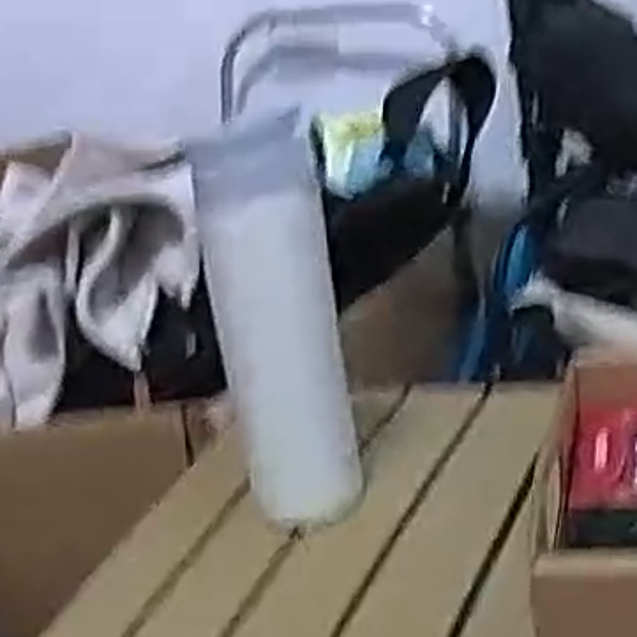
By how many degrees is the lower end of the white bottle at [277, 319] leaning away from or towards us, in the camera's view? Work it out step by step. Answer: Ends: lower [317, 524]; upper [247, 114]
Axis, upper to lower (right, down, forward): [0.17, 0.93, 0.33]
Result: away from us by 19°
